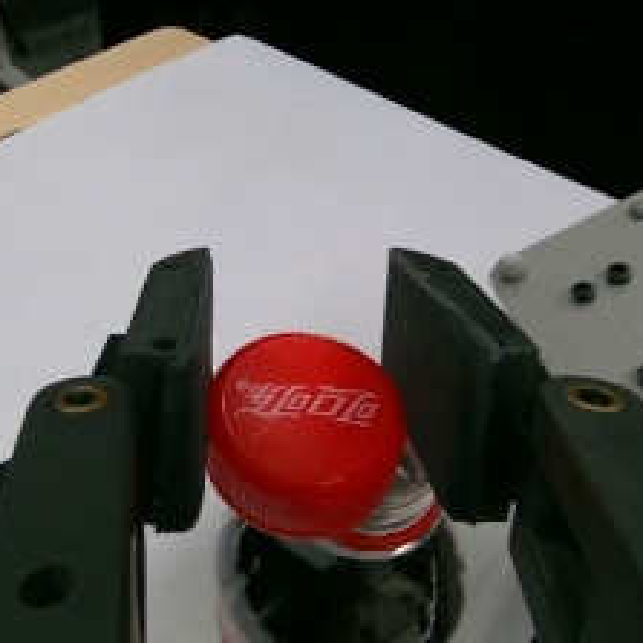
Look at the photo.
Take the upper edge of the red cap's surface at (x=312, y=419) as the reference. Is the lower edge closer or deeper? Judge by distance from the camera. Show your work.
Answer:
Normal (right, down, forward): [0.12, -0.66, -0.74]
Result: Closer
